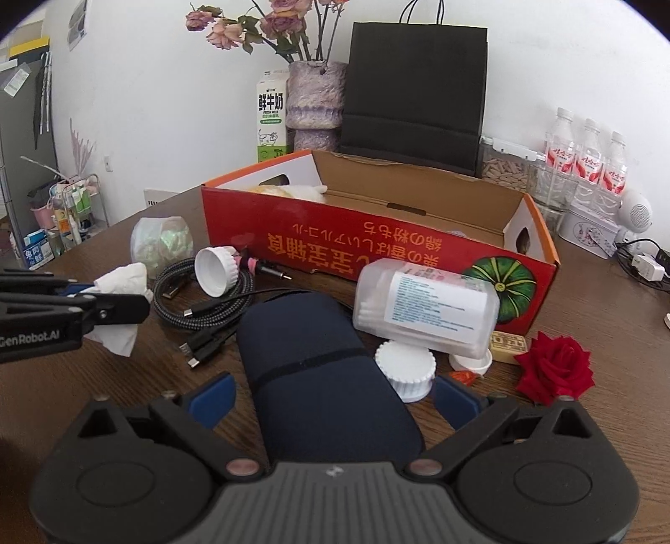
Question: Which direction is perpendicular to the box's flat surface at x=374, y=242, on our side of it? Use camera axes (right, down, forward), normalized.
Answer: x=-0.44, y=0.49, z=-0.75

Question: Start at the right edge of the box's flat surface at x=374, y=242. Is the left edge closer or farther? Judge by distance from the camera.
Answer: farther

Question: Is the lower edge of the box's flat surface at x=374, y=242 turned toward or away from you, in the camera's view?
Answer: away

